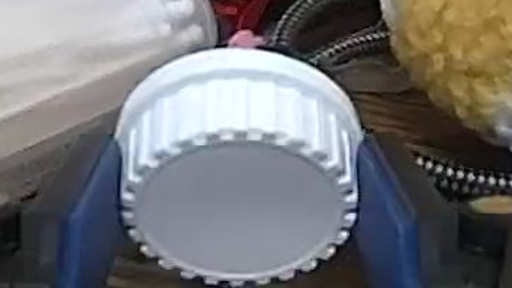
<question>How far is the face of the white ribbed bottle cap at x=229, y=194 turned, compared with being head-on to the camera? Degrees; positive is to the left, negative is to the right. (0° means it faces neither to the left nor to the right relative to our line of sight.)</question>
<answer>-1</answer>
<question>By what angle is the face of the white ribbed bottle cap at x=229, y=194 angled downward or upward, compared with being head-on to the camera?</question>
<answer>Down by 37°.</answer>
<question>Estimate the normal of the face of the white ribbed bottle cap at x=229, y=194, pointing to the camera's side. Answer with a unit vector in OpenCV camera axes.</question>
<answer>x=0.04, y=0.56, z=-0.83</answer>
